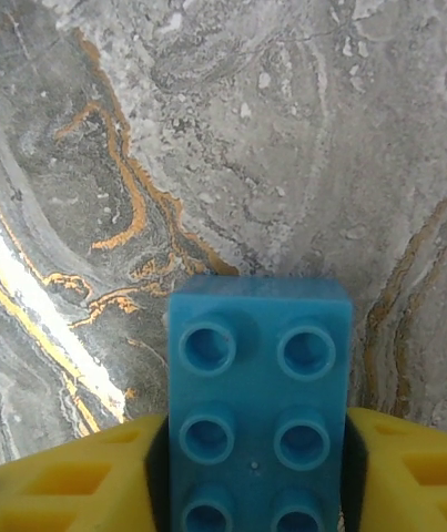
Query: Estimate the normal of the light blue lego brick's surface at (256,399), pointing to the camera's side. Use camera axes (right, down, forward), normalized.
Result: x=-0.10, y=0.11, z=-0.99
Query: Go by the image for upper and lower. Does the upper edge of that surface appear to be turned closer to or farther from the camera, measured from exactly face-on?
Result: closer to the camera
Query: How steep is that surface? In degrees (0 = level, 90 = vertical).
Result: 3°
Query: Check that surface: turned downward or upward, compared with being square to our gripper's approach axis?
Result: upward
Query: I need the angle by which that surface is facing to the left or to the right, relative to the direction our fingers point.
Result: 2° to the left
